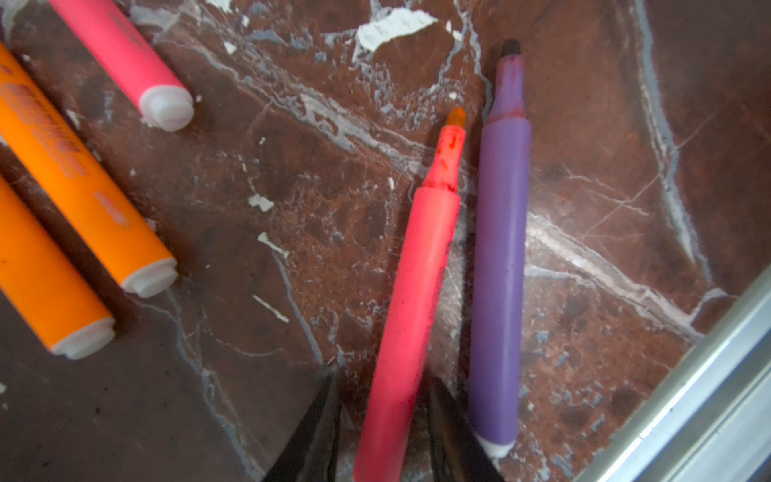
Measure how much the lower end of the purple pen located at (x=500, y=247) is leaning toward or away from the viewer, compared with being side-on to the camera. away by 3°
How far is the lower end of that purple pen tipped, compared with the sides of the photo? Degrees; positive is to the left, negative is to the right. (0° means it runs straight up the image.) 3
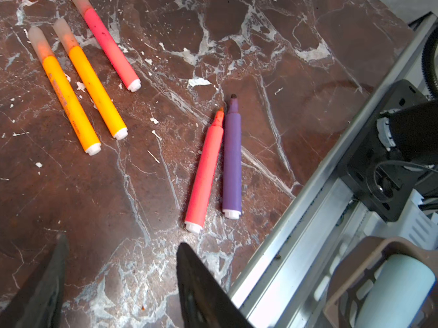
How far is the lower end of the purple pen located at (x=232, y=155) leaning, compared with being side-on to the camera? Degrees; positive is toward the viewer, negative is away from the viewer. 20
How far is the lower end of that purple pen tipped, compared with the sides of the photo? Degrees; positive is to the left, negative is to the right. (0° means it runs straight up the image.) 0
